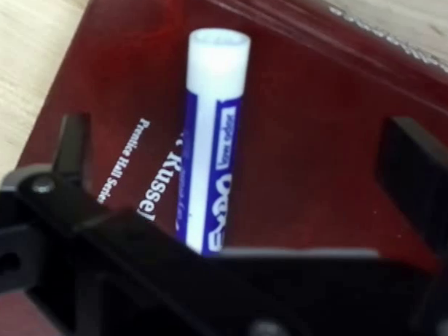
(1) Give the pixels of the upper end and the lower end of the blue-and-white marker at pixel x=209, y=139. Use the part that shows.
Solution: x=221, y=28 and x=197, y=254
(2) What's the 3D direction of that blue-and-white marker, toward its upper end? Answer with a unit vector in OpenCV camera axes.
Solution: (0.12, -0.90, -0.43)
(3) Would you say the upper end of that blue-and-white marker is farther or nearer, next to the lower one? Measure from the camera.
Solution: Nearer
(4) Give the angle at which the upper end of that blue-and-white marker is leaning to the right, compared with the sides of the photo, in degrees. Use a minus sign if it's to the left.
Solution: 6
